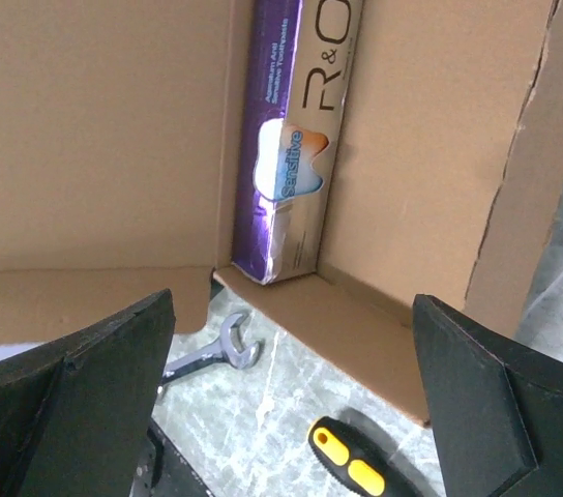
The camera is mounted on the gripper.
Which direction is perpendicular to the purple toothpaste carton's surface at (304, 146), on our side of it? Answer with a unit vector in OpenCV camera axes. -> [0.52, 0.35, -0.78]
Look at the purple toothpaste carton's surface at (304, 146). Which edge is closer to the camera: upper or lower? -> the upper edge
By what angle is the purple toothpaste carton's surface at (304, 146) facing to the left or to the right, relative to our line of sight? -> to the right by 35°
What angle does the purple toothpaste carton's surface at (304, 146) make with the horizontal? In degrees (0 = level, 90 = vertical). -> 82°
